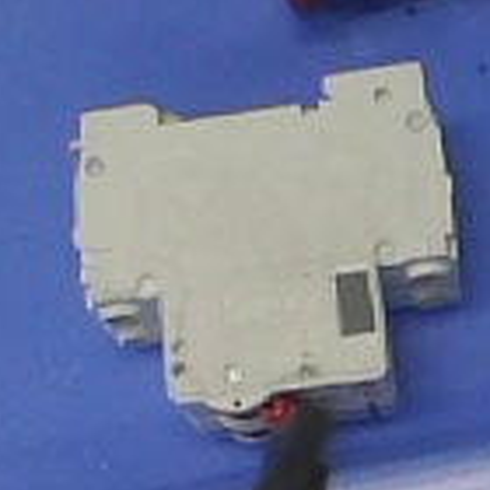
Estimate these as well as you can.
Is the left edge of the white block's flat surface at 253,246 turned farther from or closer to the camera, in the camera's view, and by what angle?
Farther from the camera by 7°.
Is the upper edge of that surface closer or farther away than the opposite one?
Farther away.
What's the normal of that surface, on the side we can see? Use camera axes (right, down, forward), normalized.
[-0.12, -0.31, -0.94]
